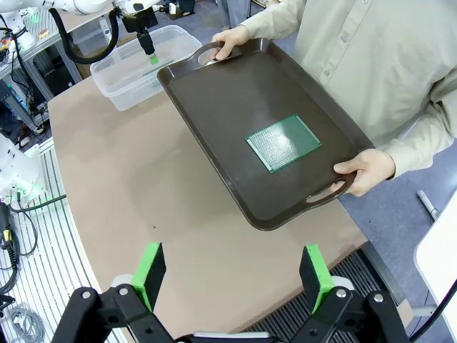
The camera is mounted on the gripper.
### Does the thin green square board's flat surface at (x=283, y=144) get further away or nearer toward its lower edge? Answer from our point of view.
Nearer

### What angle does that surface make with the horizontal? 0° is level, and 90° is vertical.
3 degrees

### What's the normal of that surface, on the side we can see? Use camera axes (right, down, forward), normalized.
x=0.04, y=-0.47, z=-0.88

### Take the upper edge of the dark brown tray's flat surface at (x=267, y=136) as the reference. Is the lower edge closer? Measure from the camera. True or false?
True

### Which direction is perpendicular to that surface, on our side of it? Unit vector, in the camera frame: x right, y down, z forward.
x=0.04, y=-0.47, z=-0.88

